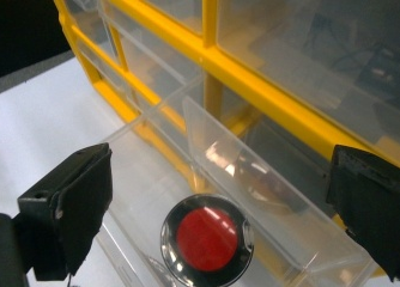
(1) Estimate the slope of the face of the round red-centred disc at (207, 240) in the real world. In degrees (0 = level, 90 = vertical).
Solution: 4°
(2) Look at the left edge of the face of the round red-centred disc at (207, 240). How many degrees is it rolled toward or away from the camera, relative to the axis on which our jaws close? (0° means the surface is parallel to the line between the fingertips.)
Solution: 6° away
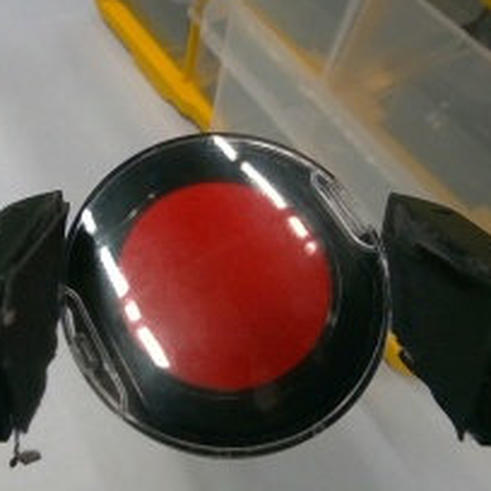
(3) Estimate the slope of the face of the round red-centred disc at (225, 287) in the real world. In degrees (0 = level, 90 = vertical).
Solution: 15°
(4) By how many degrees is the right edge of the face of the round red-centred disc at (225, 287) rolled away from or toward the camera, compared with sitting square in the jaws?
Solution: 0°
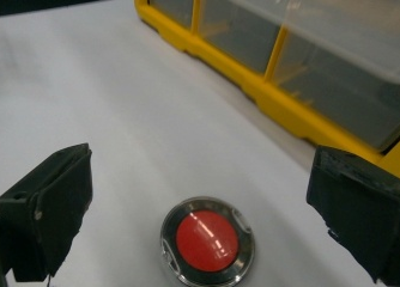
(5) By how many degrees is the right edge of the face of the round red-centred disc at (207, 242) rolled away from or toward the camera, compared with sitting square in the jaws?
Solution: 0°
